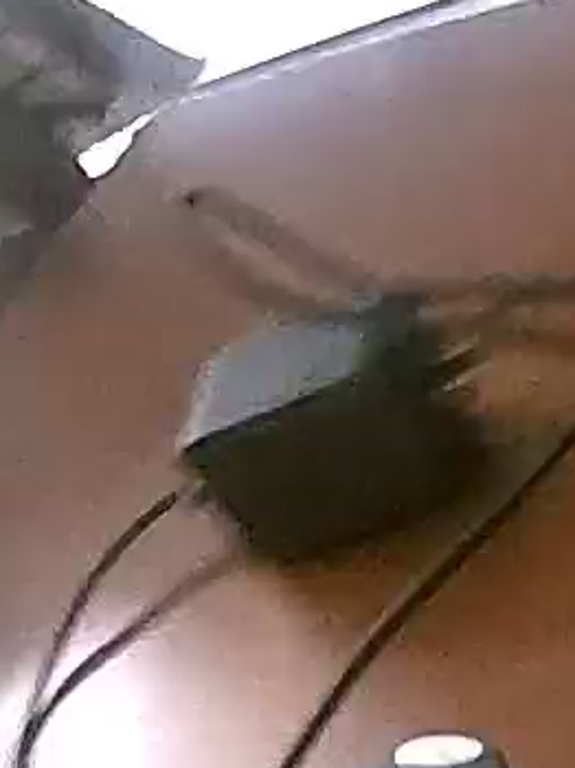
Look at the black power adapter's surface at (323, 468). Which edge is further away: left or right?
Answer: The left edge
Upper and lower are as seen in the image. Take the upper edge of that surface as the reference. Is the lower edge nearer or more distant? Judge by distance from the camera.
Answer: More distant
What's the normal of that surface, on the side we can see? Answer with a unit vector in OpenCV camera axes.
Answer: (-0.31, 0.51, -0.80)
